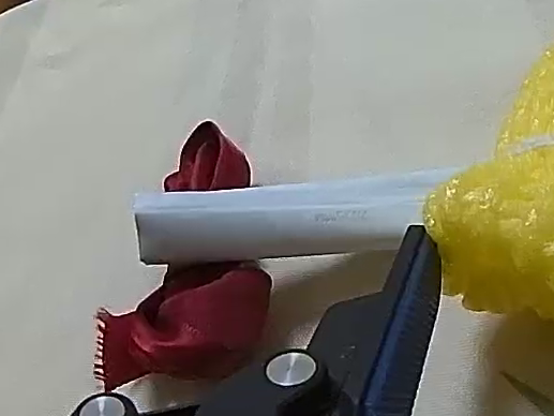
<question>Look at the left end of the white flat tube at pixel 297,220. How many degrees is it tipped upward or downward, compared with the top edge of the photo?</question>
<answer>Down by 7°</answer>
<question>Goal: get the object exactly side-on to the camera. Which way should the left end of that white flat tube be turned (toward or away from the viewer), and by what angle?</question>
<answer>Turn it away from the viewer by 7°</answer>
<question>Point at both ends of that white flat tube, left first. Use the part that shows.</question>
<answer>135,237 and 461,198</answer>
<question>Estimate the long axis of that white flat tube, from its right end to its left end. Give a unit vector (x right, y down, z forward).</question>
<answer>[-0.99, 0.12, -0.09]</answer>
